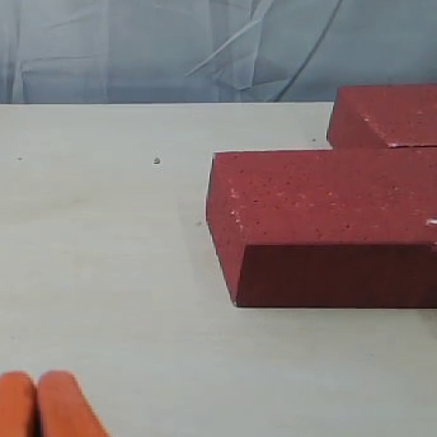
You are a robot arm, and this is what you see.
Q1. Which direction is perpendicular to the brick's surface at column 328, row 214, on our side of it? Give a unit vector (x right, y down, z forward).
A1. (0.12, -0.84, -0.53)

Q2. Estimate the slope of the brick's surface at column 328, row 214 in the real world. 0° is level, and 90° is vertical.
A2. 1°

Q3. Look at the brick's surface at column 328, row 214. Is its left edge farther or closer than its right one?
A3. closer

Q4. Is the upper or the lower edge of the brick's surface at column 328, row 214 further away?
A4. the upper edge

